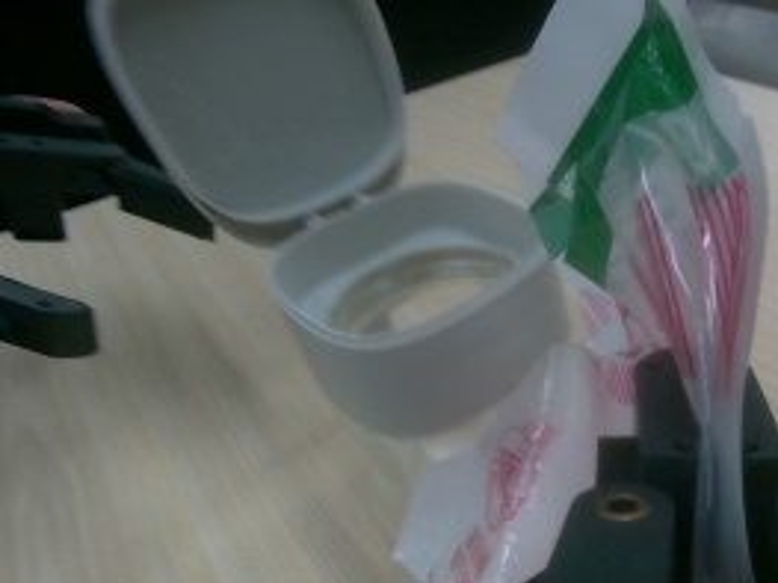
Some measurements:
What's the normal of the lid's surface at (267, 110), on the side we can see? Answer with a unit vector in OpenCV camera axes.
(0.52, 0.31, -0.80)
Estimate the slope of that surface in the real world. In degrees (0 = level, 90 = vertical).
88 degrees
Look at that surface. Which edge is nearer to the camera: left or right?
Left
